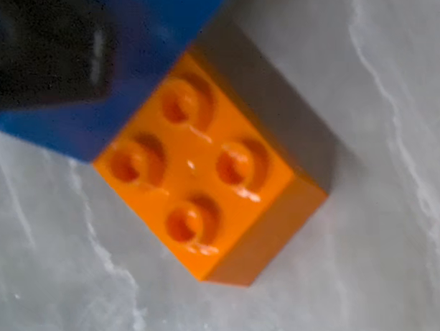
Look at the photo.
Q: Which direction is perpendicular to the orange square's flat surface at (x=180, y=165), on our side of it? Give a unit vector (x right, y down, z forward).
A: x=-0.45, y=-0.14, z=-0.88
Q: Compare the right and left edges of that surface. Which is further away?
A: The left edge.
